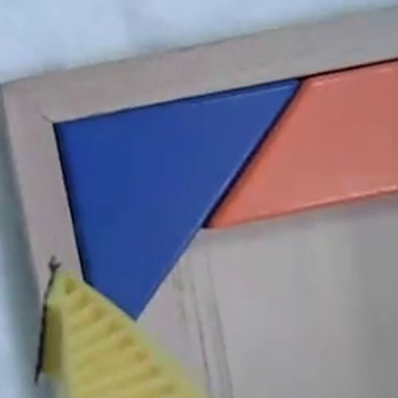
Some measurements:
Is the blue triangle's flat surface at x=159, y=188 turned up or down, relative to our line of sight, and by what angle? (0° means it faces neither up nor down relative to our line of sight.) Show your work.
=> Normal (right, down, forward): x=0.30, y=0.01, z=-0.96
Result: 0°
